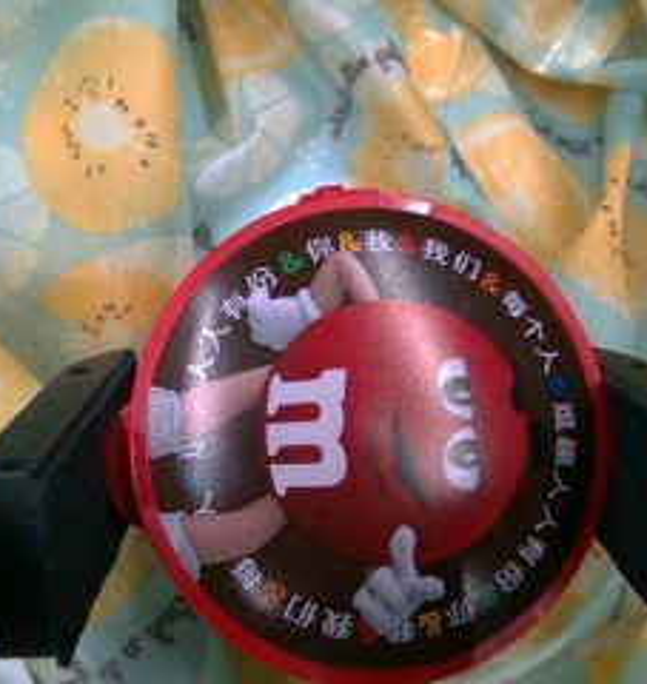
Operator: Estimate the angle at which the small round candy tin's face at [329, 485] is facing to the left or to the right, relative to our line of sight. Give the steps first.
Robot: Normal (right, down, forward): (0.12, -0.05, -0.99)
Result: right by 7 degrees
